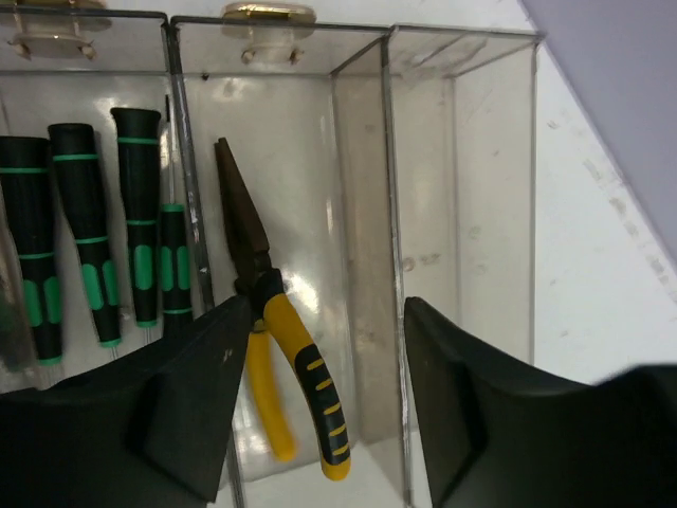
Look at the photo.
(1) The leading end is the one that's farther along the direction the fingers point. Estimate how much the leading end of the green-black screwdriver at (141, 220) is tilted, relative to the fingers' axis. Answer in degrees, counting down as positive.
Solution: -50
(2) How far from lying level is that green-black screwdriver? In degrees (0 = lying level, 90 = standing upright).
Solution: 3°.
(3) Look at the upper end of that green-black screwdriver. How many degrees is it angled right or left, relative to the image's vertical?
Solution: Left by 3°.
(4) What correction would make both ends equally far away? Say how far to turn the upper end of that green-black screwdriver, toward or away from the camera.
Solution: Turn it away from the camera by 6°.
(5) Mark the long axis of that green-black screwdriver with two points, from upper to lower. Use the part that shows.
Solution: (136, 108) and (147, 327)
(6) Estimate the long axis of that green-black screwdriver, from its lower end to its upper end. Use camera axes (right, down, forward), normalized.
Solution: x=0.03, y=-0.99, z=-0.17
